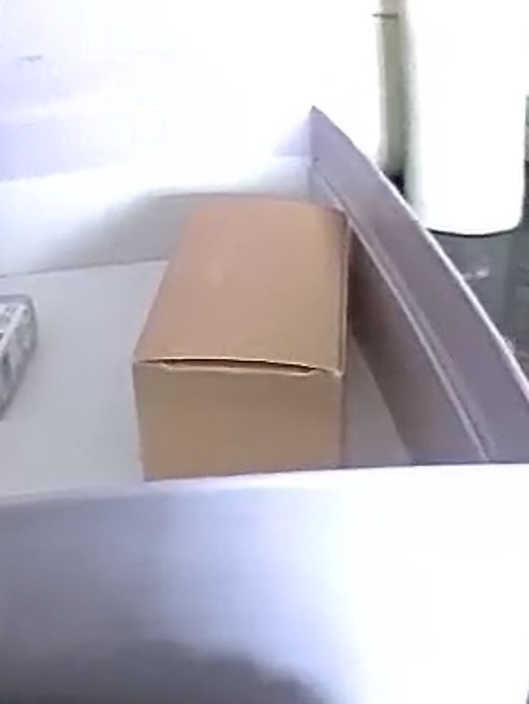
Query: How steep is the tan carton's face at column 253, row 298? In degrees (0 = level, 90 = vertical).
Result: 0°.
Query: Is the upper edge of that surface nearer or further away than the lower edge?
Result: Further away.
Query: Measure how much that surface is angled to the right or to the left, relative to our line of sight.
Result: 4° left.
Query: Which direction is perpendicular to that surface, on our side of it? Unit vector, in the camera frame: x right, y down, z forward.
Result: x=-0.02, y=-0.89, z=-0.46
